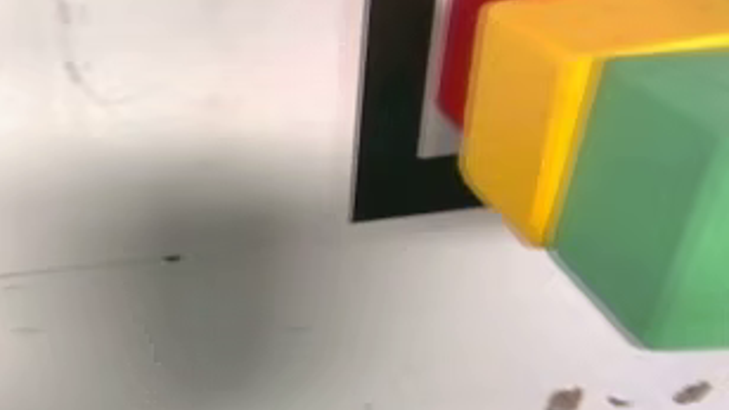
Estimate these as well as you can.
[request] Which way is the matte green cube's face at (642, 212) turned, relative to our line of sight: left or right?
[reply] Left.
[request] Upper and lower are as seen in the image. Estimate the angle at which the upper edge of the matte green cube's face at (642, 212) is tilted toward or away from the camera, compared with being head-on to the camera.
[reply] Toward the camera by 7 degrees.
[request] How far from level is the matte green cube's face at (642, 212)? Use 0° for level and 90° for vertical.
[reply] 84 degrees.
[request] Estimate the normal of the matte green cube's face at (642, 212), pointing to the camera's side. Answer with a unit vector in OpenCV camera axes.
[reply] [-0.92, 0.09, -0.38]
